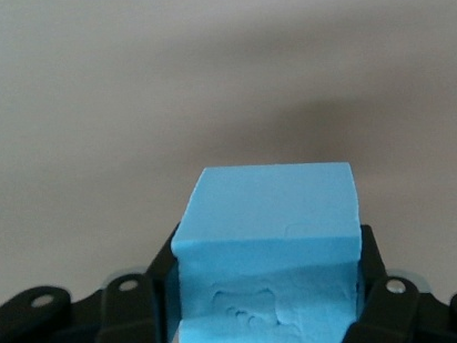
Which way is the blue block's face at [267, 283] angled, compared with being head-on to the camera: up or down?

down

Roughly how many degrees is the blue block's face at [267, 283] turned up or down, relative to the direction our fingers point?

1 degree down

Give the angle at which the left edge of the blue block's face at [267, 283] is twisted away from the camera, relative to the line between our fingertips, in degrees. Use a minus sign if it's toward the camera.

-1

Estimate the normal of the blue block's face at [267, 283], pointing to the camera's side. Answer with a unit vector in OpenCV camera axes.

(-0.14, 0.30, -0.95)

